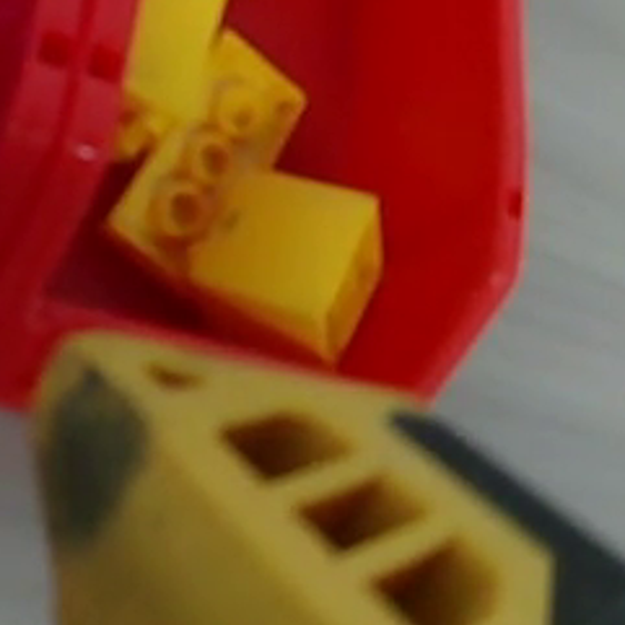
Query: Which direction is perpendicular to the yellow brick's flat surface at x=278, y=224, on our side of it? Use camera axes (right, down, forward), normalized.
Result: (-0.20, -0.34, -0.92)
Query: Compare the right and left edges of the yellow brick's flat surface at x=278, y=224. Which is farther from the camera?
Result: Left
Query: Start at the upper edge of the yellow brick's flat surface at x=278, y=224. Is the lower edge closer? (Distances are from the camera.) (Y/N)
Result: Y
